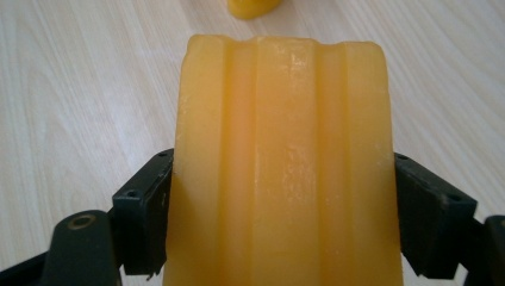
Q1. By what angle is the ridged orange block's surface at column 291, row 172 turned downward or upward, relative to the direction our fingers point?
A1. up by 29°

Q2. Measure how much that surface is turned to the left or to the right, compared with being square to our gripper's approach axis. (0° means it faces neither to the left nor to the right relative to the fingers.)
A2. left by 1°

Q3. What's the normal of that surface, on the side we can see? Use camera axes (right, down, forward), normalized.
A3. (0.00, -0.19, -0.98)

